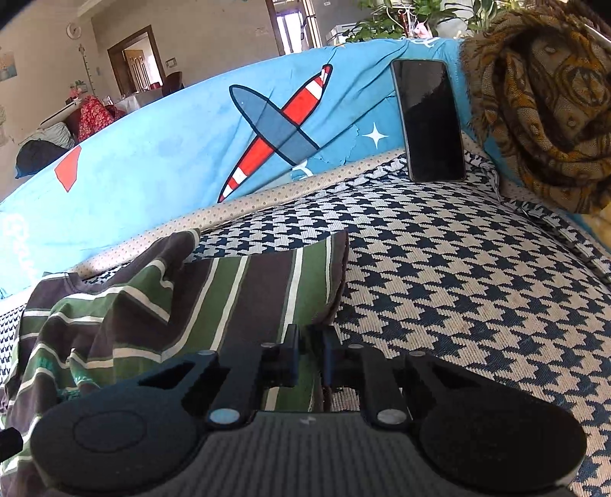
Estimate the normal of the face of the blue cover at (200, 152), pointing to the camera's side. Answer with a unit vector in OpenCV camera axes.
x=0.09, y=0.28, z=-0.96
